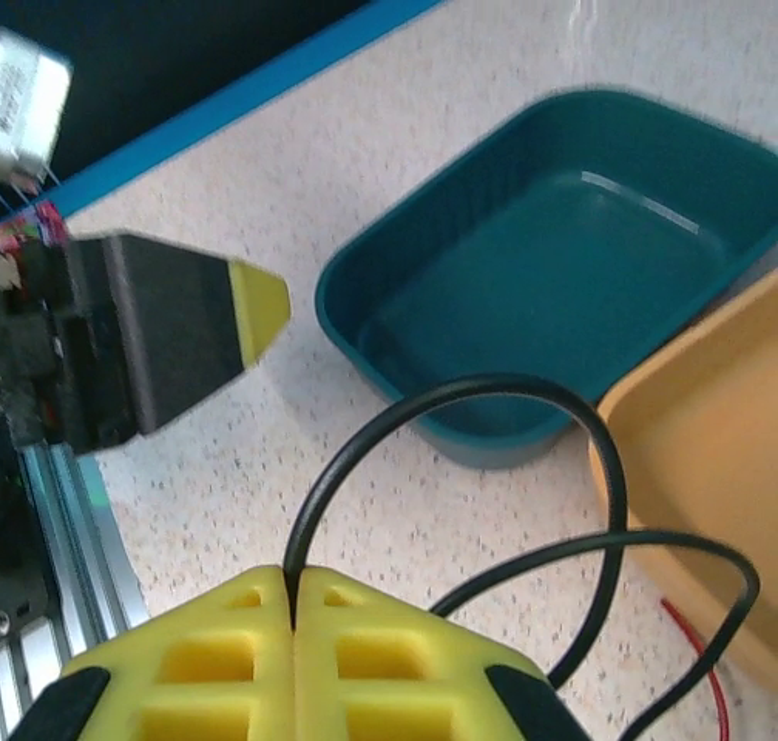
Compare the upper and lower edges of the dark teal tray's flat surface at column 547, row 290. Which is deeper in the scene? the upper edge
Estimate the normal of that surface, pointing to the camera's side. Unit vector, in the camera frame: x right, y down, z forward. [-0.13, -0.49, -0.86]
